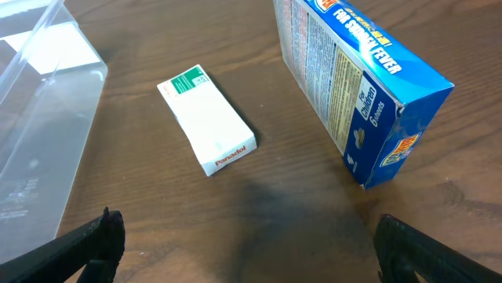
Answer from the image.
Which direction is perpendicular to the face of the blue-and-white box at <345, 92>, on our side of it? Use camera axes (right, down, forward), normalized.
(-0.93, 0.36, -0.01)
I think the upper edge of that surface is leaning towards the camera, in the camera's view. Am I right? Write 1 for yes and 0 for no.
1
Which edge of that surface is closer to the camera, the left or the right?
Right
